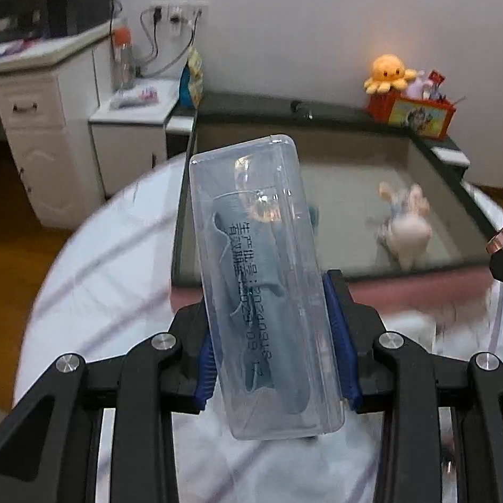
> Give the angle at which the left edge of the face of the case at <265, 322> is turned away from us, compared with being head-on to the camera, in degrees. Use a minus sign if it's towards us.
1
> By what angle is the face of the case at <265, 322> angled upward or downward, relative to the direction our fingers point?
33° up
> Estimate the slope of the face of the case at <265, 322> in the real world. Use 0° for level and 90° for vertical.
35°
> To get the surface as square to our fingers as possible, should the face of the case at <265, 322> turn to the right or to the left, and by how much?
turn it 1° right
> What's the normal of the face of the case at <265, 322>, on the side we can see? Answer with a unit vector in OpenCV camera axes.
x=-0.06, y=-0.14, z=-0.99
